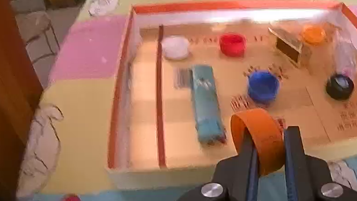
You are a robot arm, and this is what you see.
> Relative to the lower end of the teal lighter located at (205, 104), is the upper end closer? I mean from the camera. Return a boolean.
false
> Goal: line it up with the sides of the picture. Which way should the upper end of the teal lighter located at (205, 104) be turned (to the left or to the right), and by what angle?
turn it to the right by 10 deg
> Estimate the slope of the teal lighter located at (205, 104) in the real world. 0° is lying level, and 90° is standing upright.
3 deg
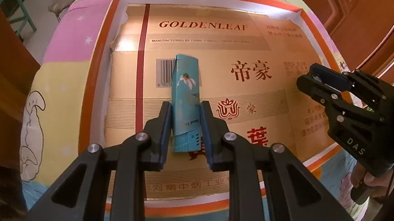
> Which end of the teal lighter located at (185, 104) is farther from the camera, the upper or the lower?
the upper end
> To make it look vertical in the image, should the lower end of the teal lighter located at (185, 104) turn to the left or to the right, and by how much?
turn it to the left by 1 deg
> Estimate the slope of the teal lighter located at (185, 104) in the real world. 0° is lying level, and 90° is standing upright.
5 deg
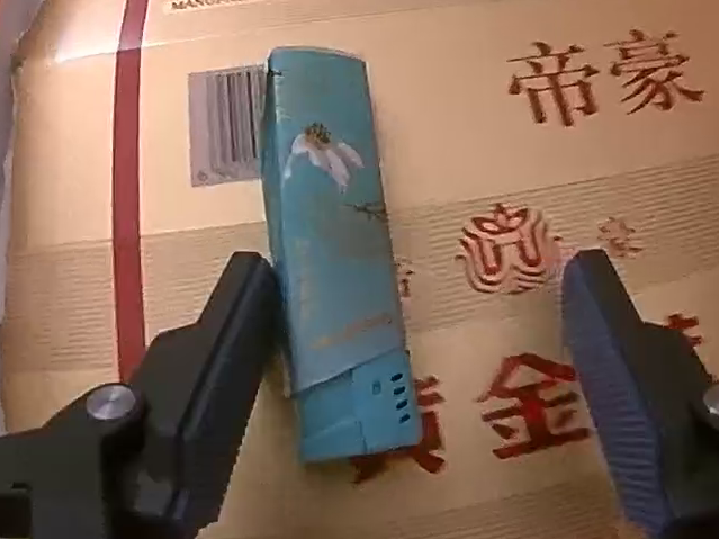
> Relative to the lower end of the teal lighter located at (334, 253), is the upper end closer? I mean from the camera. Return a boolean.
false
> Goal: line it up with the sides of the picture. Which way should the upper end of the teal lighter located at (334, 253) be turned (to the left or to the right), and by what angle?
turn it to the right by 8 deg
